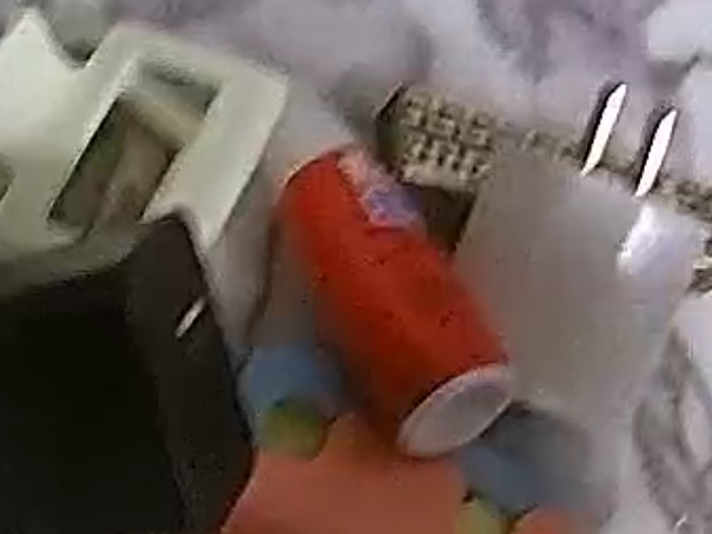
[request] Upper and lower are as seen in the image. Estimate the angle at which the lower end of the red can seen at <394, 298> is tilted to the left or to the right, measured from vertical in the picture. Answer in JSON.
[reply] {"direction": "right", "degrees": 26}
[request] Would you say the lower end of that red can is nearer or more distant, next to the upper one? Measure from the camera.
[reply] nearer
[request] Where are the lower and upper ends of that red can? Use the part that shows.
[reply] <462, 444> and <320, 154>
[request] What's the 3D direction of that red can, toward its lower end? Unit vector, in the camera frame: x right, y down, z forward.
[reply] [0.40, 0.78, -0.48]
